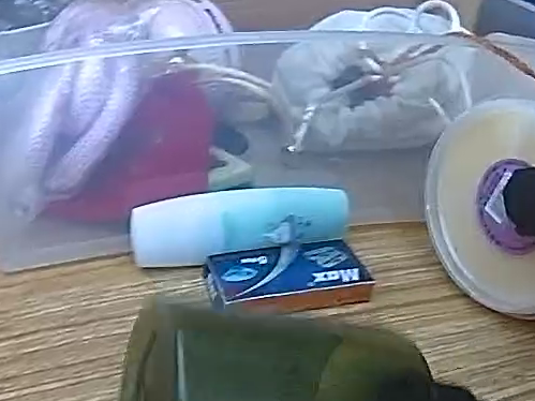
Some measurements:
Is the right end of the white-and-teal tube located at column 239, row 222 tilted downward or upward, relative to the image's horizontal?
upward

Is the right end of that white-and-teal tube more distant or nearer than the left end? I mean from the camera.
more distant

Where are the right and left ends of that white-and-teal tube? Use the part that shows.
column 350, row 208 and column 129, row 239

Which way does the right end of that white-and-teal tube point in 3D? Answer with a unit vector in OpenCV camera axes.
[0.95, -0.13, 0.27]

